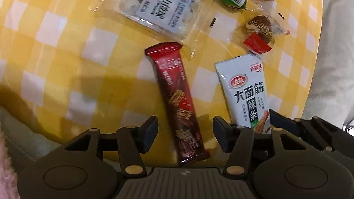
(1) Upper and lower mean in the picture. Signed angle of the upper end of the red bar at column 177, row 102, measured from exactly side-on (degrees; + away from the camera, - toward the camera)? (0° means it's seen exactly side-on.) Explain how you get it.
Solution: Ends: upper column 162, row 42; lower column 192, row 162
Axis, lower to upper (right, down, forward): (-0.23, -0.94, -0.24)
Result: -17
